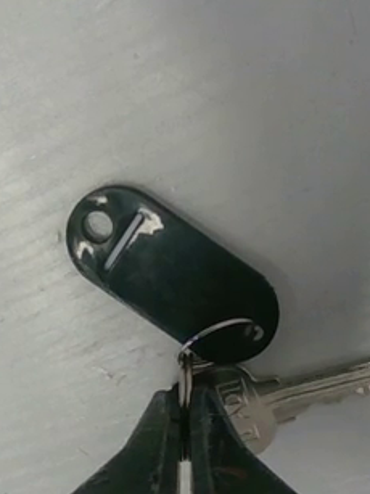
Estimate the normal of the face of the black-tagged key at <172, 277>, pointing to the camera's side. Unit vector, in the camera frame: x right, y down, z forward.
[-0.10, 0.24, -0.97]
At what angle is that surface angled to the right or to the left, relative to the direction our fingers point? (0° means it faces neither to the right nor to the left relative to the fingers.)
left by 6 deg
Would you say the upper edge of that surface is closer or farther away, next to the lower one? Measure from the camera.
closer
